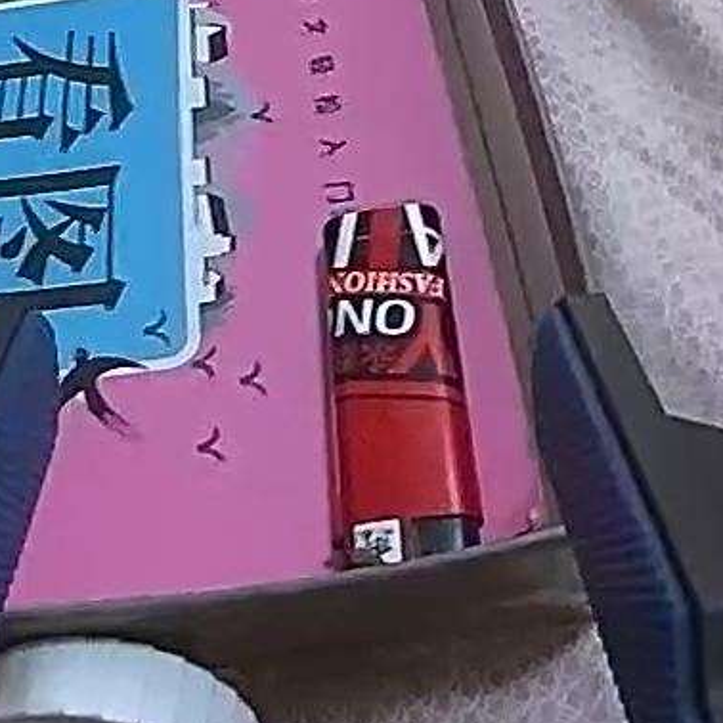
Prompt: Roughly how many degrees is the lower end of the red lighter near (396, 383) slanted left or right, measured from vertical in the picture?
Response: Right by 6°.

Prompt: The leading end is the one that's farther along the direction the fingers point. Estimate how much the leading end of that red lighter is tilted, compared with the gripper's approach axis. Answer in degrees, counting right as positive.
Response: -3

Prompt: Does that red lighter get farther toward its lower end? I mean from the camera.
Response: Nope.

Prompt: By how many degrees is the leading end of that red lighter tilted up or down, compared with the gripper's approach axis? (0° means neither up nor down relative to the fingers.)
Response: Up by 28°.

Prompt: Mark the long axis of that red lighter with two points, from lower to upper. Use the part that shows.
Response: (414, 561) and (377, 205)

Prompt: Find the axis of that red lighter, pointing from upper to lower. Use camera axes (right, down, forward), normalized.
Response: x=0.08, y=0.86, z=-0.51

